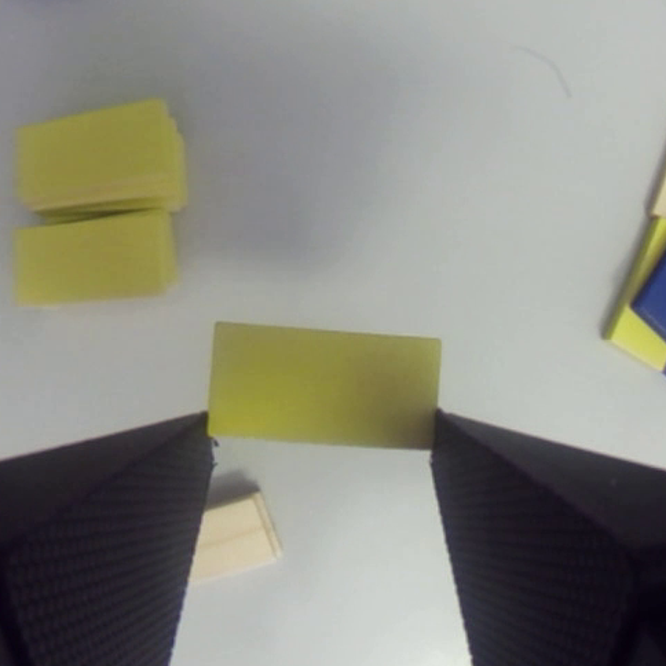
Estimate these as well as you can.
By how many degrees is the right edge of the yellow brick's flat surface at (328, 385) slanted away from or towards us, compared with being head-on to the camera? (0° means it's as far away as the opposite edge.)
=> 3° away.
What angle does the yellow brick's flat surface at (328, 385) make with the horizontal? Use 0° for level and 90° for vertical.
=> 1°.
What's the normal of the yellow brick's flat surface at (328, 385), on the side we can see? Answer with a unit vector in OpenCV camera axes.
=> (0.05, -0.03, -1.00)
